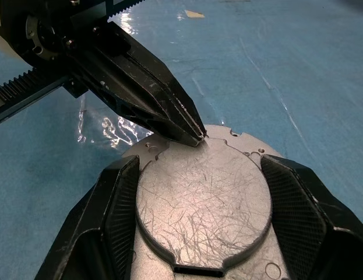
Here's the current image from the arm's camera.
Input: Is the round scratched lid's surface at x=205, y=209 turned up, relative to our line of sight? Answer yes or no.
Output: Yes.
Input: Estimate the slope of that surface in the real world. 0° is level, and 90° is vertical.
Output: 6 degrees.
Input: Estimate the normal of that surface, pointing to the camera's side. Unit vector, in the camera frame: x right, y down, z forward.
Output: x=0.02, y=-0.71, z=-0.71
